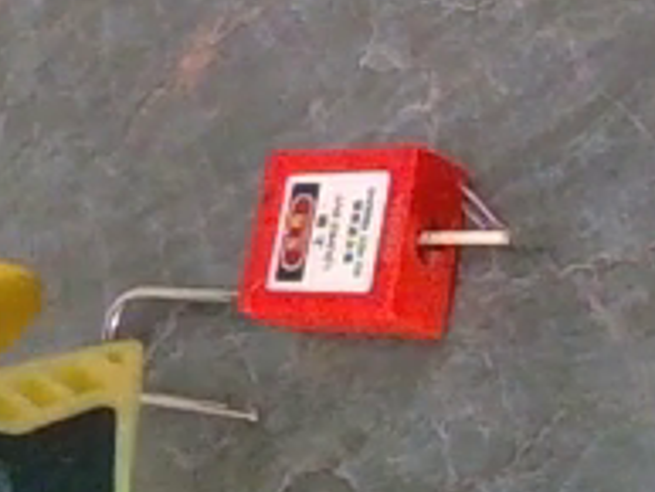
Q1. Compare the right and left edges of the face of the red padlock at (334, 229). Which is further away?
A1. Left.

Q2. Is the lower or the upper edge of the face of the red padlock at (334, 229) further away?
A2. Upper.

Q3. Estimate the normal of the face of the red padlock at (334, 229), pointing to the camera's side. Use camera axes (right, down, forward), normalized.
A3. (-0.61, -0.28, -0.74)

